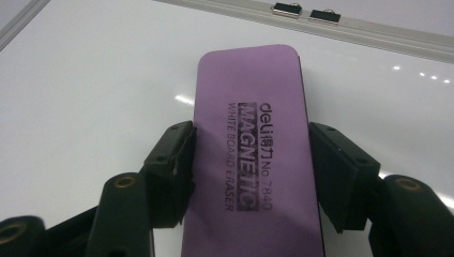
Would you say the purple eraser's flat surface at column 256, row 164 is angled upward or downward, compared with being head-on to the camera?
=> upward
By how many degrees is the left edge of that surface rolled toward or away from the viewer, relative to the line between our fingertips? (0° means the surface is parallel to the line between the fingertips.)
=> 10 deg away from the viewer
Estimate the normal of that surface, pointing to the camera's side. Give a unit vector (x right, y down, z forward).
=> (-0.16, -0.34, -0.93)
